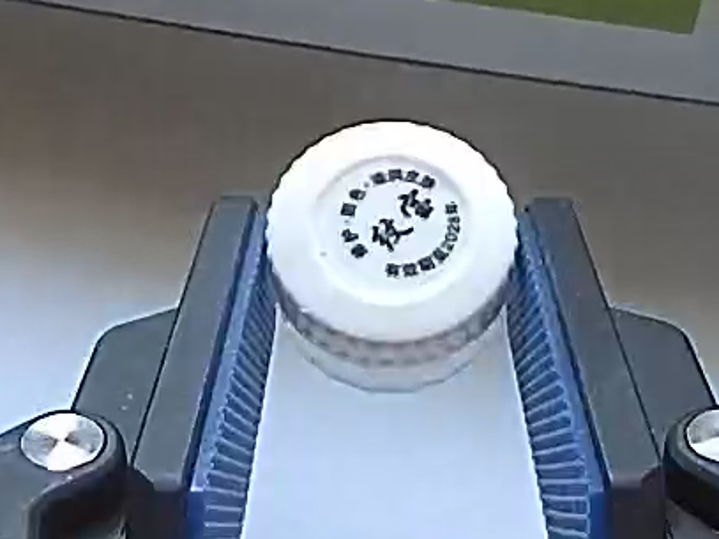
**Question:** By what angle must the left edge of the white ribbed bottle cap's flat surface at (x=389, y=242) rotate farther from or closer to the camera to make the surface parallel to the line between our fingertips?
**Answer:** turn it 4 degrees closer to the camera

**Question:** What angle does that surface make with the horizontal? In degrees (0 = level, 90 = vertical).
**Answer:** 3 degrees

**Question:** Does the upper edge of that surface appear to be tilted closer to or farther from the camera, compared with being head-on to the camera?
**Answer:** farther from the camera

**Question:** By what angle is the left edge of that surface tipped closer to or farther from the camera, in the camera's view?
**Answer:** 3 degrees farther from the camera

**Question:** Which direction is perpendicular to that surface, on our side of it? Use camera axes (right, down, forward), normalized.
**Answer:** [-0.08, -0.29, -0.95]

